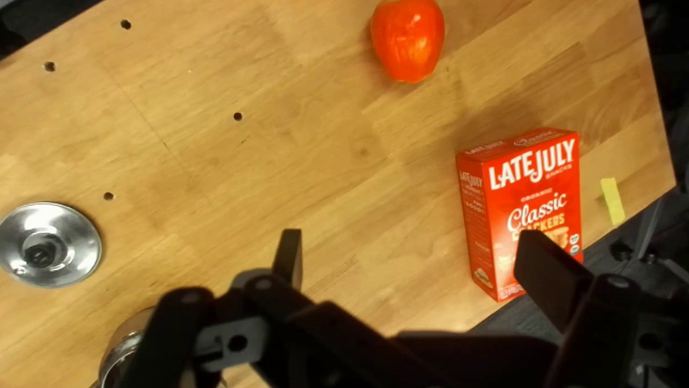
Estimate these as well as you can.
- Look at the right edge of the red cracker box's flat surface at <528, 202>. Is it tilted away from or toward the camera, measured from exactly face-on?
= away from the camera
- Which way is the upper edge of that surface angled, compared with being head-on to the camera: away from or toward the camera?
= toward the camera
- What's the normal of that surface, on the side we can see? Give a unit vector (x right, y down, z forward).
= x=0.27, y=0.27, z=-0.92
